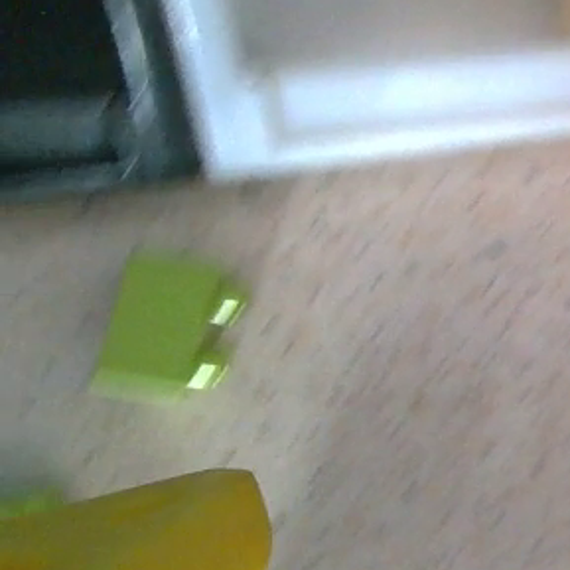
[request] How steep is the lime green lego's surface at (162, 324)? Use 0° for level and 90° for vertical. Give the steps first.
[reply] Normal (right, down, forward): [-0.04, -0.07, -1.00]
Up: [-0.03, -0.06, -1.00]
Result: 1°
